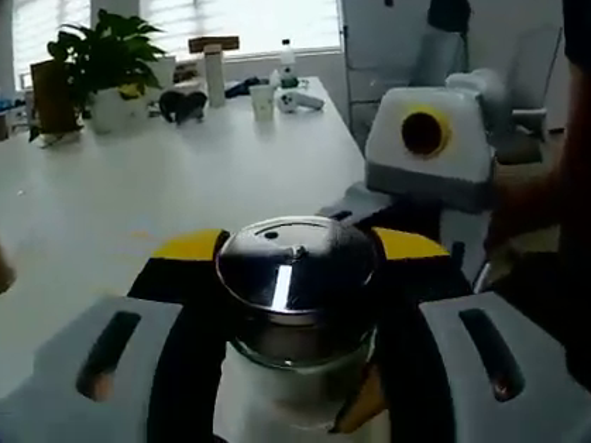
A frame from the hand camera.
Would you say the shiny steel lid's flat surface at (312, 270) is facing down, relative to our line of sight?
no
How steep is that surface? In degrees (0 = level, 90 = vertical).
13 degrees
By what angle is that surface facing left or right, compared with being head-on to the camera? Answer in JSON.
{"direction": "left", "degrees": 1}
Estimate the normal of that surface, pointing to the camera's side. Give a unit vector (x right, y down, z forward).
(-0.04, -0.70, -0.71)
